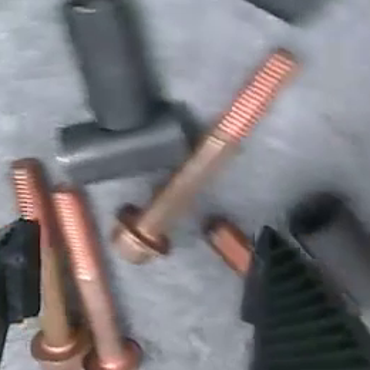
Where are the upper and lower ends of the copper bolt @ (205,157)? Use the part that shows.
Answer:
(292,55) and (123,256)
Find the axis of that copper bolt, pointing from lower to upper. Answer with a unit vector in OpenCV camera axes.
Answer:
x=0.62, y=-0.75, z=-0.23
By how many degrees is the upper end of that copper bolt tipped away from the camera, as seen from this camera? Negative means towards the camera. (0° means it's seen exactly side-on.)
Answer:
-10
